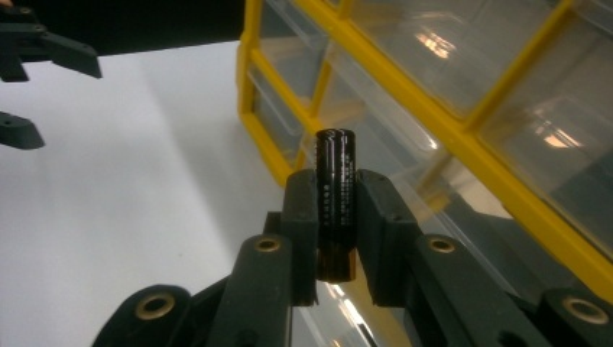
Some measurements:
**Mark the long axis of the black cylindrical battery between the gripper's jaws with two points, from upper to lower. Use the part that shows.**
(335, 129) and (338, 281)

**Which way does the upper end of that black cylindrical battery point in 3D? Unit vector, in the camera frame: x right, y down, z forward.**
[-0.03, -0.99, -0.14]

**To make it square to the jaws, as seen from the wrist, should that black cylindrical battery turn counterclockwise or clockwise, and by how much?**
turn it CW by 2°

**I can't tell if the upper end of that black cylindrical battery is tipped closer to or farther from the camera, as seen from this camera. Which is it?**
closer

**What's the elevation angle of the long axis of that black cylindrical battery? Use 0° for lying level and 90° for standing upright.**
44°

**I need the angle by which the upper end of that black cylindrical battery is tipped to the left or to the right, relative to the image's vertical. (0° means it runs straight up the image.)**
left by 1°

